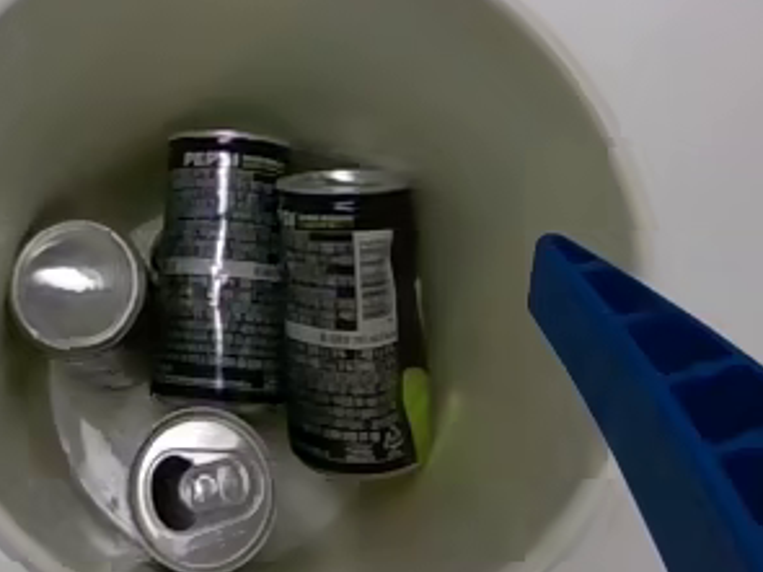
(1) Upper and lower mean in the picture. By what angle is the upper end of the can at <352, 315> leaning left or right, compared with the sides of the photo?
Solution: left by 5 degrees
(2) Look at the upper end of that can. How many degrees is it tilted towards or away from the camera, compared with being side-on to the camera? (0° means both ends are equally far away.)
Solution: towards by 14 degrees
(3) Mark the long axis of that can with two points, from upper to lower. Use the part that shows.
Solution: <340, 168> and <365, 475>
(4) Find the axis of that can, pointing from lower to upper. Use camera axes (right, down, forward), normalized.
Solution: [-0.06, -0.98, -0.21]
